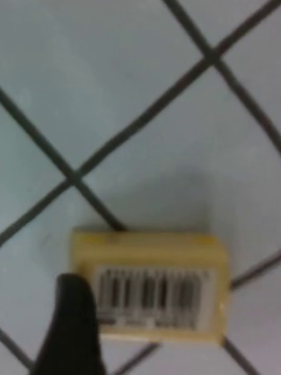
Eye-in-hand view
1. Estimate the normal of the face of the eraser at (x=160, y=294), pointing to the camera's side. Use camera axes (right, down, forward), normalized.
x=0.25, y=0.20, z=-0.95
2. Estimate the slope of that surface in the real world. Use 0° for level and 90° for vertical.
7°
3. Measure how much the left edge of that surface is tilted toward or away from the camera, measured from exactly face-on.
toward by 17°
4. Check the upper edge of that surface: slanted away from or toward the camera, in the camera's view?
toward
